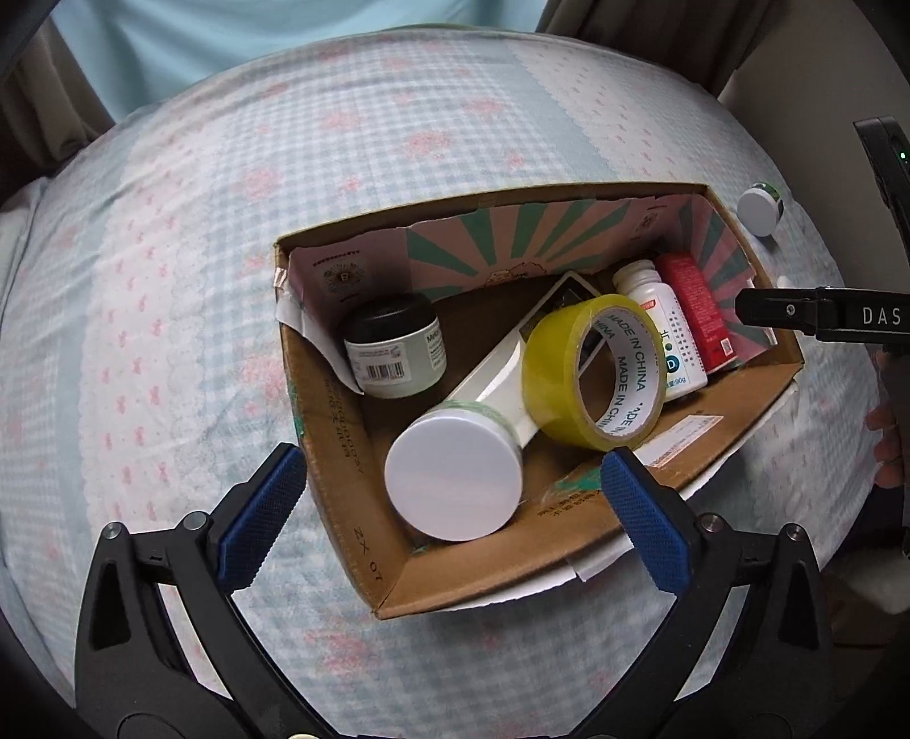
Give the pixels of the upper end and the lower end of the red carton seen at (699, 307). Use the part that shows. (668, 250) and (725, 366)
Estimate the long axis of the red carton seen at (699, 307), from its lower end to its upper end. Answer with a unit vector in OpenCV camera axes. (-0.37, -0.91, 0.17)
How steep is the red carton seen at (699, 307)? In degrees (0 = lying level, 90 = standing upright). 3 deg
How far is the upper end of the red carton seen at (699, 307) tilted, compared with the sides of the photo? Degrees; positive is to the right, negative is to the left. -26
